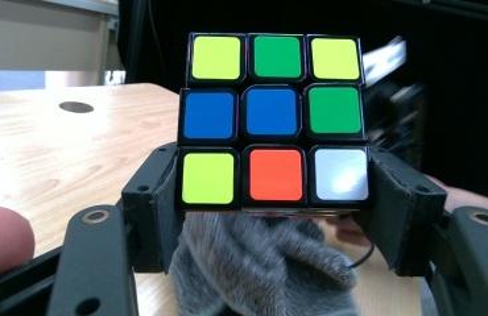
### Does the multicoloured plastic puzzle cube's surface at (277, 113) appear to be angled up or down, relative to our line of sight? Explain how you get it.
Normal (right, down, forward): (-0.03, -0.25, -0.97)
Result: up

